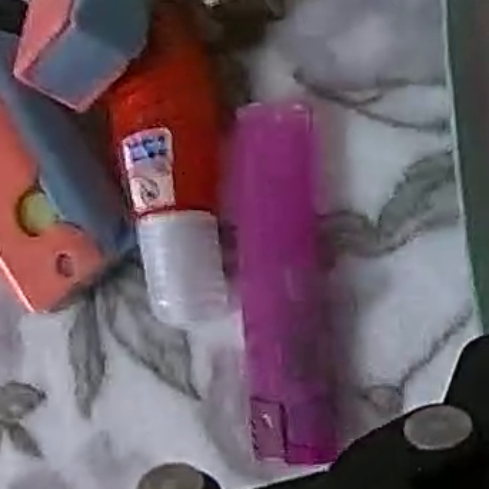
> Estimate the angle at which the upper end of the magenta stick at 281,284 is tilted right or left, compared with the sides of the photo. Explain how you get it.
Ends: upper 271,102; lower 303,465
Result: Left by 5°.
